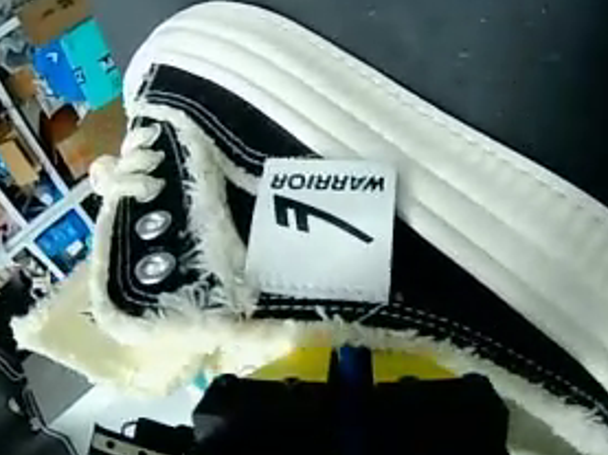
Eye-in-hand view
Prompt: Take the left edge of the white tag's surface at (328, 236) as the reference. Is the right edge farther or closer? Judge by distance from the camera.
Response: closer

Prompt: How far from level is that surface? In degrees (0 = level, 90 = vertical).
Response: 81 deg

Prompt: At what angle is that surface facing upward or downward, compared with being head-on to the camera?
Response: up by 23 deg

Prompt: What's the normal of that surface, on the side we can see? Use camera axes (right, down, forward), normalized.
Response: (-0.19, -0.40, -0.90)

